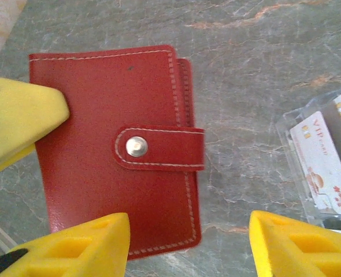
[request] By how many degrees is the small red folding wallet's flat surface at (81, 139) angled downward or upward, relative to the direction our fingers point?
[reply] 29 degrees upward
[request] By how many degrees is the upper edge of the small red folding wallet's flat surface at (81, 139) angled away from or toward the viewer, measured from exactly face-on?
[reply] 3 degrees away from the viewer
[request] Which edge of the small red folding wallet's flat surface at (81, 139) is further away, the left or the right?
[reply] the left edge
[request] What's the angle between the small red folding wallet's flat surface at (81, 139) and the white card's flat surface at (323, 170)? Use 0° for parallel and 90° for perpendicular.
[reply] 83 degrees
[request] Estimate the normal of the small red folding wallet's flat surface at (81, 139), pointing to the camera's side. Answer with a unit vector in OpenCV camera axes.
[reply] x=-0.11, y=-0.05, z=-0.99
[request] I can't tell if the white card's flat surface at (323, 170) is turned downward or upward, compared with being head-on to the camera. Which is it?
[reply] downward
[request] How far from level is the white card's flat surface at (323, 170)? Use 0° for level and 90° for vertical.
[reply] 69 degrees
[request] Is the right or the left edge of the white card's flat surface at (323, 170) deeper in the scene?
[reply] the left edge
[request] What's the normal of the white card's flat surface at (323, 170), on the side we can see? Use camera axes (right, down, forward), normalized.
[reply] x=-0.98, y=0.19, z=-0.02
